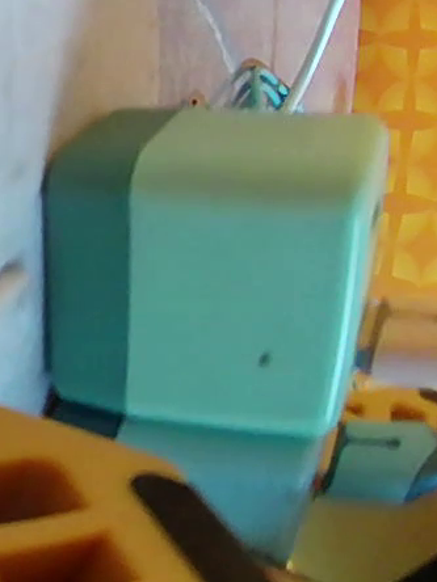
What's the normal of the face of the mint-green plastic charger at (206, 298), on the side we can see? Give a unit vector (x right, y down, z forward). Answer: (-0.16, 0.54, -0.82)
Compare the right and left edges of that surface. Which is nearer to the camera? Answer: Right.
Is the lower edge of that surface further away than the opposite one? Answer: Yes.
